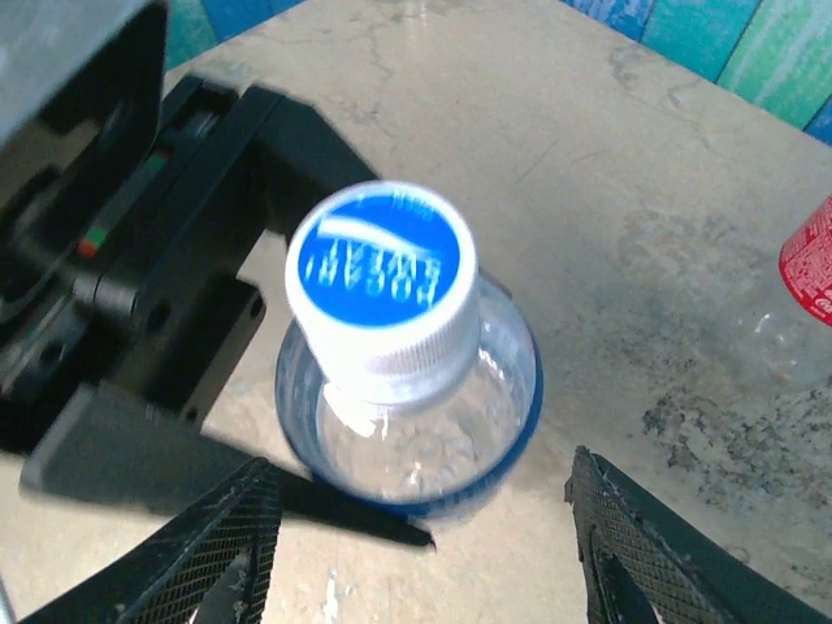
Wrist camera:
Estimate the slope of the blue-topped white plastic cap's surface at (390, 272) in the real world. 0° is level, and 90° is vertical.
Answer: 6 degrees
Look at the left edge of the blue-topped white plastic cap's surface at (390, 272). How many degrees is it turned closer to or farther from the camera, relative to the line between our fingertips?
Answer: closer by 3 degrees
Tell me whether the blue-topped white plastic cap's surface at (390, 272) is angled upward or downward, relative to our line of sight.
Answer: up
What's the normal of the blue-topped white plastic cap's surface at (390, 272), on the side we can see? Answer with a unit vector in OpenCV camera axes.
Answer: [0.02, -0.42, -0.91]
